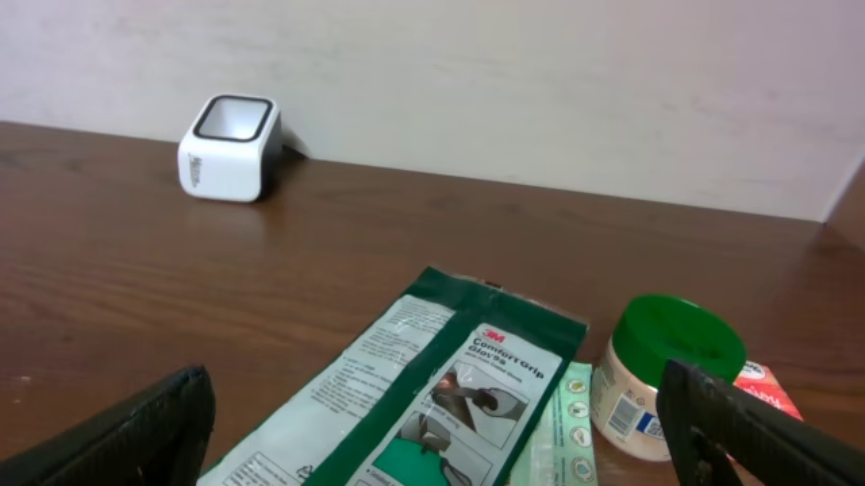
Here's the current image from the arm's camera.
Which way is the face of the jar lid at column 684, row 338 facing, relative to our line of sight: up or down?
Up
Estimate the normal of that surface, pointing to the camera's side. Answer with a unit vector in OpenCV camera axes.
(0.06, -0.82, -0.58)
